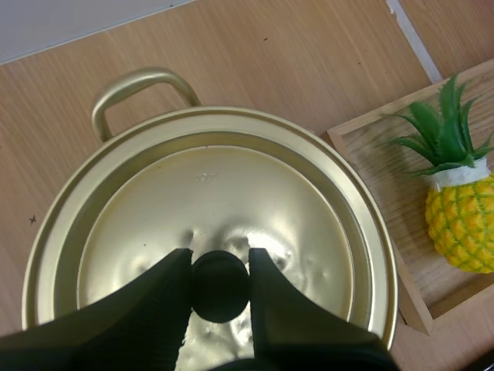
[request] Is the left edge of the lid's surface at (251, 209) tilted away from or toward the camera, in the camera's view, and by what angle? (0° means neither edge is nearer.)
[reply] 5° toward the camera.
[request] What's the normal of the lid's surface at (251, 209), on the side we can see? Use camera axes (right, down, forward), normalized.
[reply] [0.07, -0.12, -0.99]
